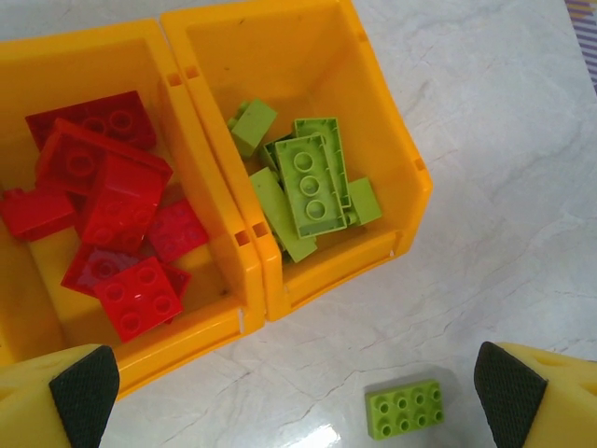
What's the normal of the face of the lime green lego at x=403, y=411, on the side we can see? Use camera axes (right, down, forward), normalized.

[0.31, -0.20, -0.93]

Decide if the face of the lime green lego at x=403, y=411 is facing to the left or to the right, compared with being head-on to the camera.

right

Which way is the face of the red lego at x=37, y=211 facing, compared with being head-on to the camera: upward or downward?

up

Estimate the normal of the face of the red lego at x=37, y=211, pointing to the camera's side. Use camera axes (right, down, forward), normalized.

[0.36, -0.15, -0.92]

